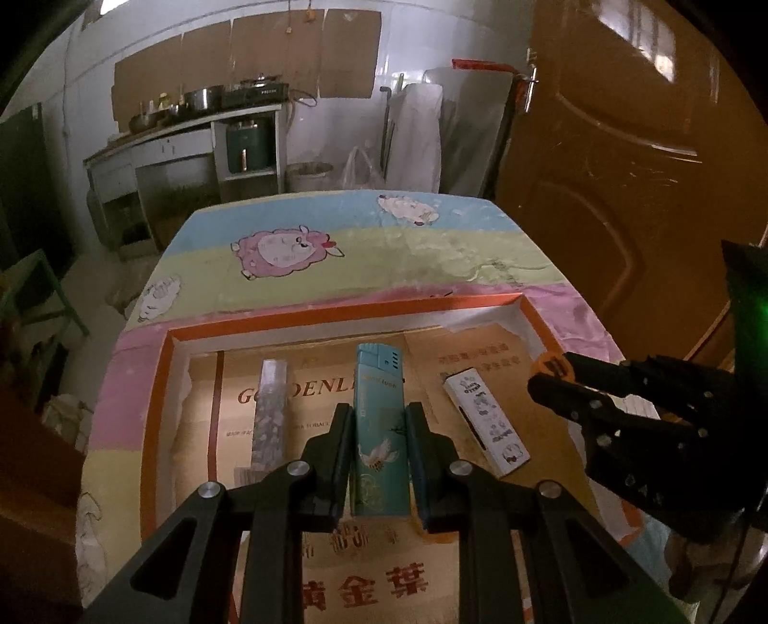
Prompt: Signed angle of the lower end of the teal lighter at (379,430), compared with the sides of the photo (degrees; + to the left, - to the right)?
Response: -2

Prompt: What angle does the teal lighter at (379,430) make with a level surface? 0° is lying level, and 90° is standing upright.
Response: 7°

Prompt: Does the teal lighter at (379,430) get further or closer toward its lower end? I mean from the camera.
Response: Closer

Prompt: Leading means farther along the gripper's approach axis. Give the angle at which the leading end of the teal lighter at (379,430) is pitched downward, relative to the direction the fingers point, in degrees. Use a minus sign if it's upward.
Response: -40

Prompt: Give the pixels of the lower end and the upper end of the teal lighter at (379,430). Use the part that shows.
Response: (382,516) and (377,342)

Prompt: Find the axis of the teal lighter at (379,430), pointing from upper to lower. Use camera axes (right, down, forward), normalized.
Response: [0.03, 0.78, -0.63]

